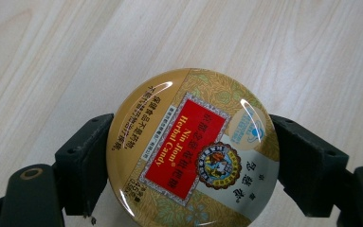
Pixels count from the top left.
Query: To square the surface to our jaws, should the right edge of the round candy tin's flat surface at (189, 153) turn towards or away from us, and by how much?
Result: 0 deg
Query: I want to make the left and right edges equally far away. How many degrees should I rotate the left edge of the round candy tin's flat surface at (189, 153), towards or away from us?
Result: turn it 5 deg away from us
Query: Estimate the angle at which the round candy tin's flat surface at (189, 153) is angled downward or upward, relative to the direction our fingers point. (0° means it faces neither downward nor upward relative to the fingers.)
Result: 24 deg upward
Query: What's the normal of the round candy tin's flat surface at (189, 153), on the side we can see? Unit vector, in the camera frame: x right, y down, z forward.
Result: (0.06, -0.11, -0.99)
